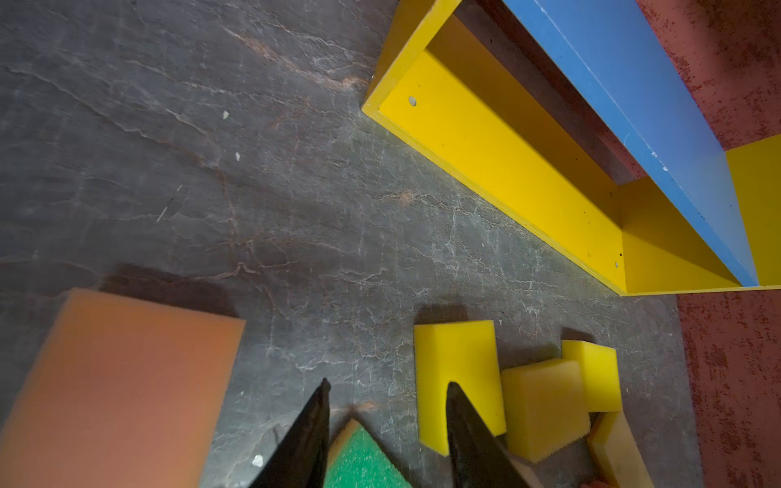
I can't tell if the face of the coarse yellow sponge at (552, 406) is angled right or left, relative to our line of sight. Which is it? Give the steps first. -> Normal (right, down, forward): x=0.50, y=-0.21, z=-0.84
Result: right
